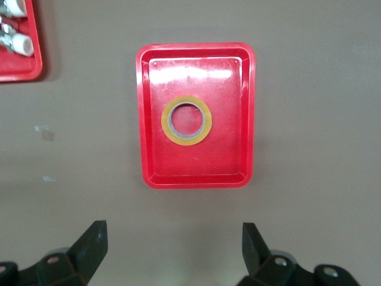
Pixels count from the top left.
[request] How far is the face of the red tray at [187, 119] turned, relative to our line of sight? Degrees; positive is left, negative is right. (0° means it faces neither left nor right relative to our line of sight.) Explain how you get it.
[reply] Normal (right, down, forward): [-0.02, 0.18, -0.98]
Result: 2
